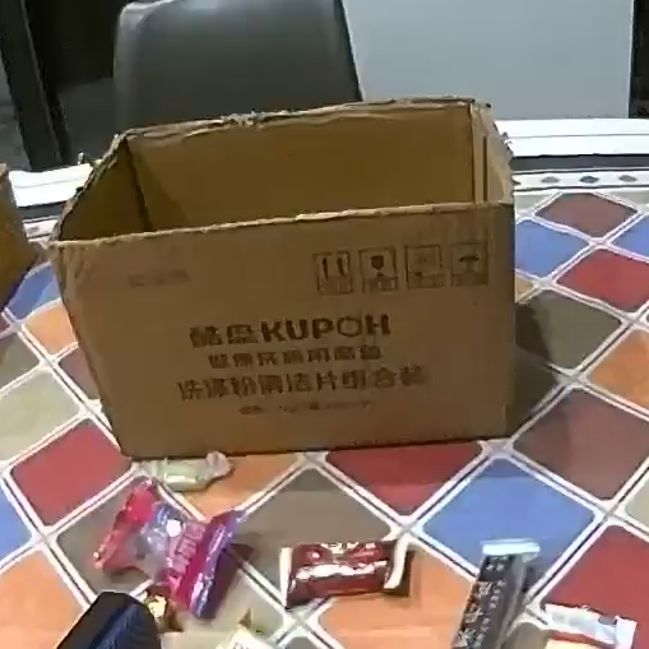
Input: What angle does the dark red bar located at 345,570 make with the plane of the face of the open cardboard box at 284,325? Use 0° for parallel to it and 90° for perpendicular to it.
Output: 0 degrees
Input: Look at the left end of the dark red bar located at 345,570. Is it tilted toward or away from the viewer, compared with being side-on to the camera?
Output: Away
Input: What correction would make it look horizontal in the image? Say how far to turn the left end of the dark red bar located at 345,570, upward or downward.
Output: Turn it up by 3 degrees
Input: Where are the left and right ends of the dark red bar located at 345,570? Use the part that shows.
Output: 280,573 and 410,566
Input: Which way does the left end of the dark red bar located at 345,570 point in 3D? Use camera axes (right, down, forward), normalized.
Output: (-0.98, 0.08, 0.15)
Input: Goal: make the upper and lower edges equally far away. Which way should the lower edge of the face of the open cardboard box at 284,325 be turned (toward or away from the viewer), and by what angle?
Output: Turn it toward the viewer by 37 degrees
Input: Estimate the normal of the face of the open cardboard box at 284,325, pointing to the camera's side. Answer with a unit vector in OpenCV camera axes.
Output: (-0.07, 0.60, -0.80)
